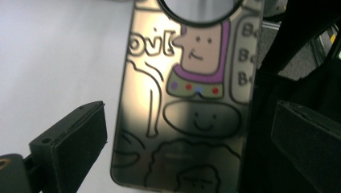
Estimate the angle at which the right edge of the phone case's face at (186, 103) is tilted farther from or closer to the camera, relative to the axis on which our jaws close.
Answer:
3° closer
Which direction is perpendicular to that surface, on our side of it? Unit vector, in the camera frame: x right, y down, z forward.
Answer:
[-0.05, -0.01, -1.00]
